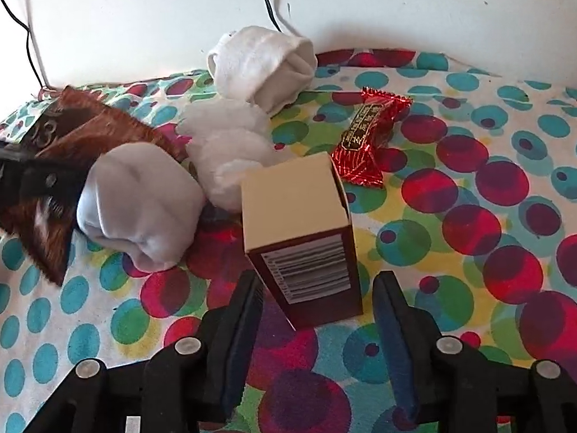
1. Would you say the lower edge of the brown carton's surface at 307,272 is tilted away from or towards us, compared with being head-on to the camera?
Away.
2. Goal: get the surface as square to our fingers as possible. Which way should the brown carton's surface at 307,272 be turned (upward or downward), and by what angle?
Turn it 32° up.
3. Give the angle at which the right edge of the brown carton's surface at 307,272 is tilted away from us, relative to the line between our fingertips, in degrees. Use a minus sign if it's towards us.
10
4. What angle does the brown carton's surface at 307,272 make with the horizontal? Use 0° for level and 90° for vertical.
90°.
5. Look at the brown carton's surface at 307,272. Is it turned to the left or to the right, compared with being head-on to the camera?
Right.
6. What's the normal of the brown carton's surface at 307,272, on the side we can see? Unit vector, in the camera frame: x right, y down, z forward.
x=0.12, y=0.76, z=-0.63
